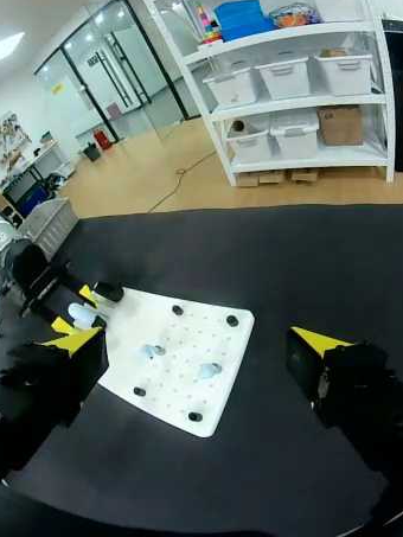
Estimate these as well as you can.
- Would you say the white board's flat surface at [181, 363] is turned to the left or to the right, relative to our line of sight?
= left
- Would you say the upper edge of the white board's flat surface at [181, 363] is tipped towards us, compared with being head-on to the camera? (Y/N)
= N
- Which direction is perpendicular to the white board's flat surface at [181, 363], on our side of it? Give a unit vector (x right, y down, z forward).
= x=-0.38, y=-0.57, z=-0.72
